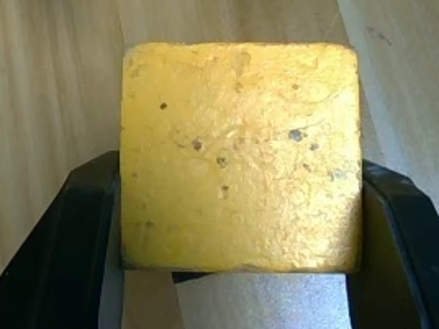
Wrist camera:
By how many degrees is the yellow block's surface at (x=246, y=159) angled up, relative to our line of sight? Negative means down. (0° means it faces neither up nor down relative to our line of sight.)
7
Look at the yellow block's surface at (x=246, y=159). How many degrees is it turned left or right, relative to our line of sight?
4° right.
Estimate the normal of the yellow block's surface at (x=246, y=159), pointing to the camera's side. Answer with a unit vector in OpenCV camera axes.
[0.04, -0.11, -0.99]
